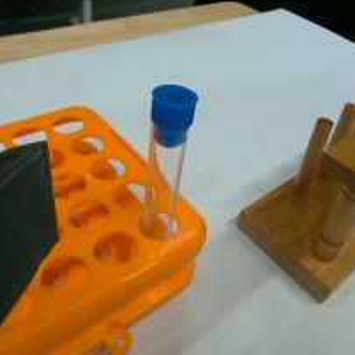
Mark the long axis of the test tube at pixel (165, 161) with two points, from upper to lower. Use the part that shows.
(174, 84) and (156, 239)

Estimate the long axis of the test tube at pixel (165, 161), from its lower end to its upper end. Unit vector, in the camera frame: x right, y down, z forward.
x=0.11, y=-0.74, z=-0.66

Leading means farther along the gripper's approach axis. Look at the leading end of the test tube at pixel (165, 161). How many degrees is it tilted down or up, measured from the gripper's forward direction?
71° down.

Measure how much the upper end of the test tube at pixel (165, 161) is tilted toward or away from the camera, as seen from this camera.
41° toward.

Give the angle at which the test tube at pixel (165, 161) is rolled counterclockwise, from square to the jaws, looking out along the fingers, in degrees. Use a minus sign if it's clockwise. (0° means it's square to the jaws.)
-9

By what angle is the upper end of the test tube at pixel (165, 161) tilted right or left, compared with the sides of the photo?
7° right.

